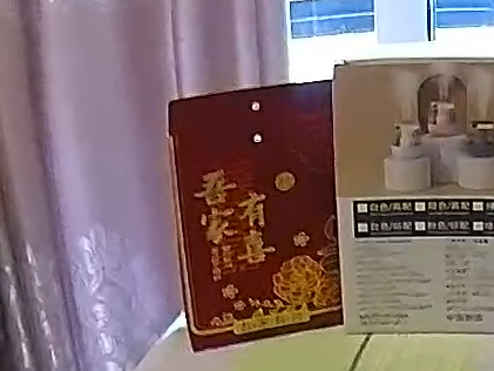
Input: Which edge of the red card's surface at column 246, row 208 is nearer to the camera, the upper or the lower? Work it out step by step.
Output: Normal (right, down, forward): (0.10, 0.20, -0.98)
Result: Upper
